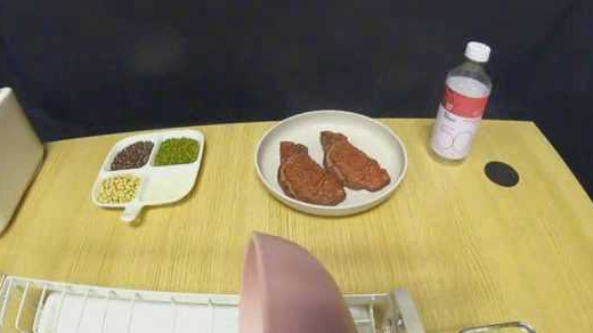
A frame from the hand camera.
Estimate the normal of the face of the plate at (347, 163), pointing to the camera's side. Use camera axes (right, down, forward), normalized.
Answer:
(-0.07, -0.73, -0.68)
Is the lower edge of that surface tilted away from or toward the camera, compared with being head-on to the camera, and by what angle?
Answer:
toward the camera by 47°
